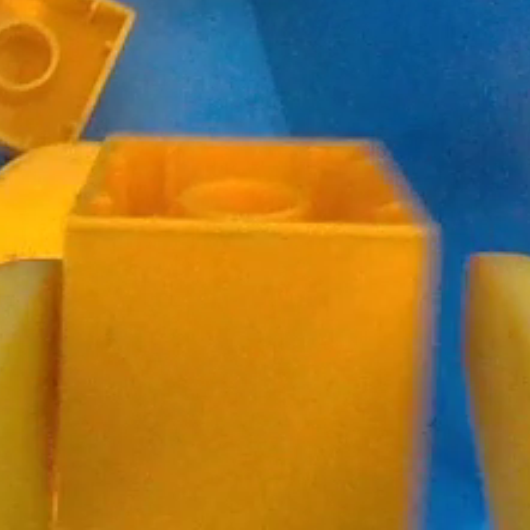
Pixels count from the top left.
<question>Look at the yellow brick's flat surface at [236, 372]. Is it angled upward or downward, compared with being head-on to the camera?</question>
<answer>down</answer>
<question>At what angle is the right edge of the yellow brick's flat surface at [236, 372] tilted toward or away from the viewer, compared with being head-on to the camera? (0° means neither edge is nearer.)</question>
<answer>away by 1 degree</answer>
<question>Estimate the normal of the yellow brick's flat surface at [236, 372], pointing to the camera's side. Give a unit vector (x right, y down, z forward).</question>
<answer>[0.05, 0.39, -0.92]</answer>
